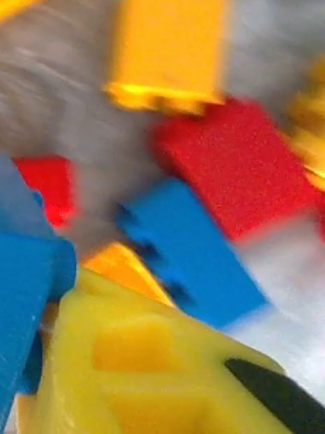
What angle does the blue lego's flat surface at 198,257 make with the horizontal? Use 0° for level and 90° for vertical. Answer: 1°.
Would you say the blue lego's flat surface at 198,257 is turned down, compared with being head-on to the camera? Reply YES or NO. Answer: YES
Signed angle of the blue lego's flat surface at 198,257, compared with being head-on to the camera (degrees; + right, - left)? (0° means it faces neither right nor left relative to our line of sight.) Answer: 18
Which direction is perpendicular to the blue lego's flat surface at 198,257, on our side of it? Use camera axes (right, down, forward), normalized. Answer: (0.27, 0.11, -0.96)
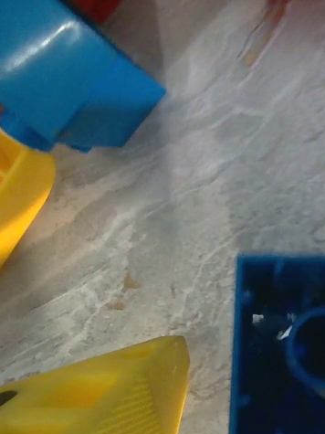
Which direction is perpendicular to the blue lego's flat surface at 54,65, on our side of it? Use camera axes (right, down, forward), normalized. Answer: (-0.21, 0.19, -0.96)
